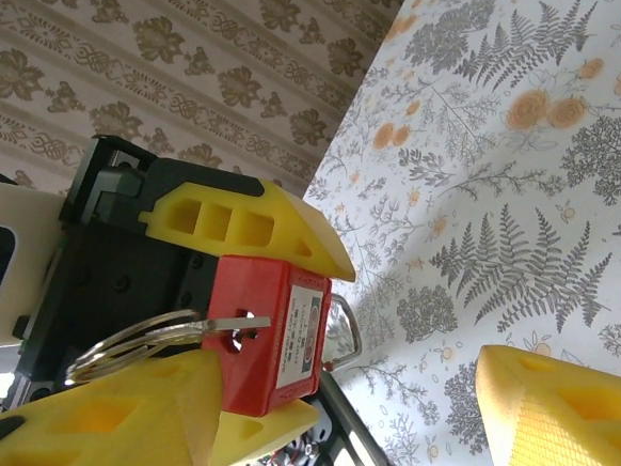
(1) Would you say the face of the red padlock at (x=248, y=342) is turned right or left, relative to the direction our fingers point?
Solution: Left
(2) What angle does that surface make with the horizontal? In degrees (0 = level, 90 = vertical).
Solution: 43 degrees
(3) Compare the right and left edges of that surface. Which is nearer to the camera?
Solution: The right edge
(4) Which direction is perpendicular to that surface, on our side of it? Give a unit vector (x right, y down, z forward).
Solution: (-0.29, -0.23, -0.93)
